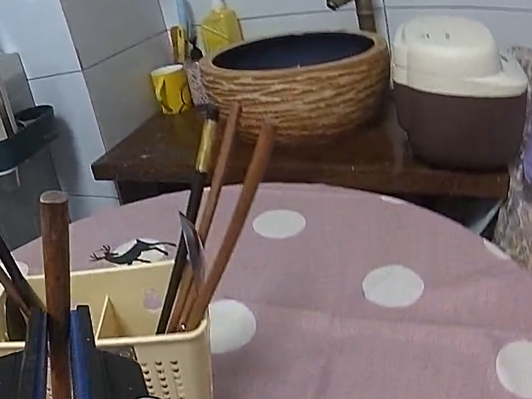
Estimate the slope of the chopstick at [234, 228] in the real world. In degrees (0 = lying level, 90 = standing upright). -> 63°
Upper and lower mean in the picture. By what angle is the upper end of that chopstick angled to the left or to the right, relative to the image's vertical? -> to the right by 22°
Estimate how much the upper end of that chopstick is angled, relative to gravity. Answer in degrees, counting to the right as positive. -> 27
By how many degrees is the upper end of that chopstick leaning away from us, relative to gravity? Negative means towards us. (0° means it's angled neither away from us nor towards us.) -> 1
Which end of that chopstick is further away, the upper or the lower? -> the lower end
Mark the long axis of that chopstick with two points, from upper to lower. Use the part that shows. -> [272, 124] and [189, 329]
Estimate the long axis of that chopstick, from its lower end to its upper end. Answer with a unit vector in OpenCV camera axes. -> (0.36, -0.85, -0.37)
